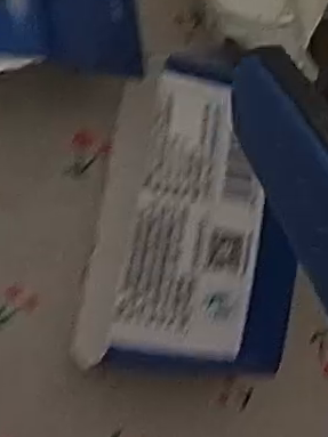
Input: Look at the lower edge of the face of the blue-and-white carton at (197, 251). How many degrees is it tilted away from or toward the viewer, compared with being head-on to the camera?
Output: Toward by 5 deg
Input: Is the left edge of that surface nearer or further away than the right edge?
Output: Nearer
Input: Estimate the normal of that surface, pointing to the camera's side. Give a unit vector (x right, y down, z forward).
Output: (0.45, -0.12, -0.89)
